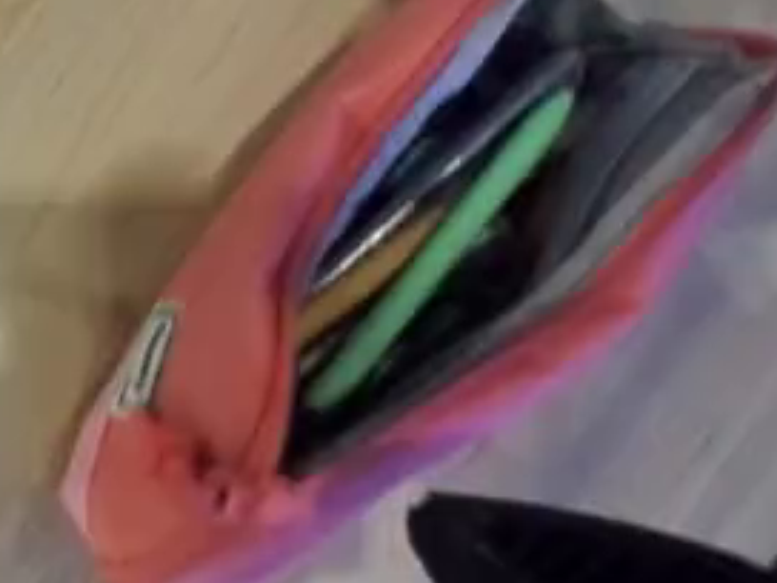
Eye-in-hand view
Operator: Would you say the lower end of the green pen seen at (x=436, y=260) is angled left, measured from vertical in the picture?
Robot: Yes
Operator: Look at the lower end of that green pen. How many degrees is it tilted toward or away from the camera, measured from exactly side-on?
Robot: Toward by 21°
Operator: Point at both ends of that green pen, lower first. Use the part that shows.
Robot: (x=315, y=410) and (x=573, y=90)
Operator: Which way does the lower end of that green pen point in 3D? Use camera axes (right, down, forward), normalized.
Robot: (-0.56, 0.77, -0.30)
